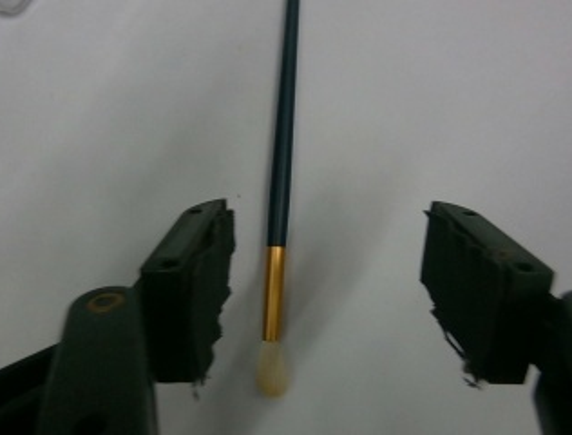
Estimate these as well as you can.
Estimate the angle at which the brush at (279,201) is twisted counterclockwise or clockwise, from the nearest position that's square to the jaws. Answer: clockwise by 4°
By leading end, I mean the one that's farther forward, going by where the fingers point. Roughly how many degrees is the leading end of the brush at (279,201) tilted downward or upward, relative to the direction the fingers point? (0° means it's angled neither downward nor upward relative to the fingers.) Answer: upward by 67°
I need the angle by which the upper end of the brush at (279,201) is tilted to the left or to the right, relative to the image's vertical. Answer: to the right by 4°
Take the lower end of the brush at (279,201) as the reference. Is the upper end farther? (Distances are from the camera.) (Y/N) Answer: Y
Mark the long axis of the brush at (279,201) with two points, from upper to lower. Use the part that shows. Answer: (293,0) and (266,395)
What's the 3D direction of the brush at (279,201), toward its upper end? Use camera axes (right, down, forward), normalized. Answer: x=0.06, y=-0.99, z=0.10
